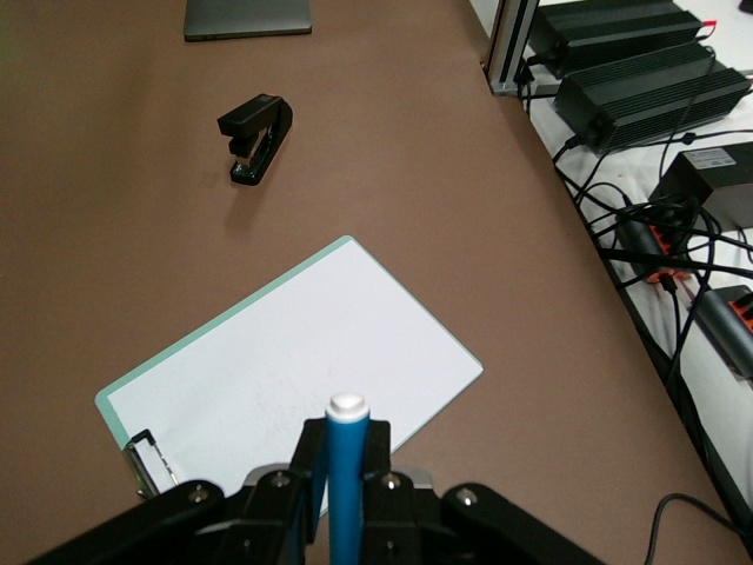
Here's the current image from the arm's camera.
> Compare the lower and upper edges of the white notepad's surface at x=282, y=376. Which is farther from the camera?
The upper edge
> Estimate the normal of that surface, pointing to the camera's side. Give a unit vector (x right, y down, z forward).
x=0.03, y=-0.54, z=-0.84
